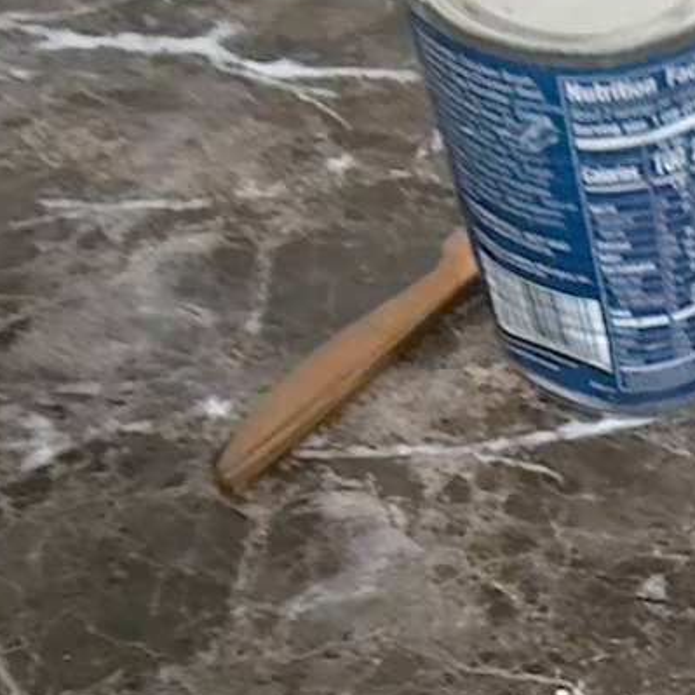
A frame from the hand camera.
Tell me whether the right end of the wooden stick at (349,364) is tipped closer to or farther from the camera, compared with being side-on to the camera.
farther

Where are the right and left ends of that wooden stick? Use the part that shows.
(481,253) and (209,482)

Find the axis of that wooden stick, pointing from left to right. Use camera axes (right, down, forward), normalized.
[0.70, -0.62, 0.36]

